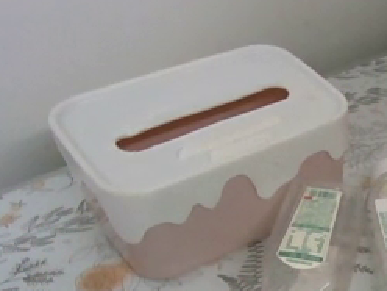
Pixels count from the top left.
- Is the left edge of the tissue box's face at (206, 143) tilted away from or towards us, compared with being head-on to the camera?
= Away from us
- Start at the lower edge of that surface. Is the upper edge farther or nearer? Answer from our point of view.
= Farther
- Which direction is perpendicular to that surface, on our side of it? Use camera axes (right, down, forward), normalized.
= [-0.14, -0.80, -0.59]
